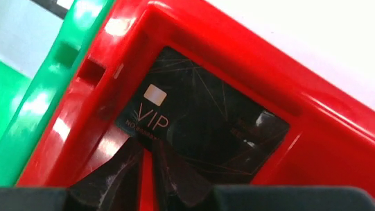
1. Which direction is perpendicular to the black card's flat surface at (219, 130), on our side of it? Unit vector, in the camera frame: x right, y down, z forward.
[0.09, 0.25, -0.96]
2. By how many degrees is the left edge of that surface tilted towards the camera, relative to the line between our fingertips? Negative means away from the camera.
-2
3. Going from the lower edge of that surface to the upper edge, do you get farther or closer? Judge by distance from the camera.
Closer.
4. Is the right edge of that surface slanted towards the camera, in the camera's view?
No.
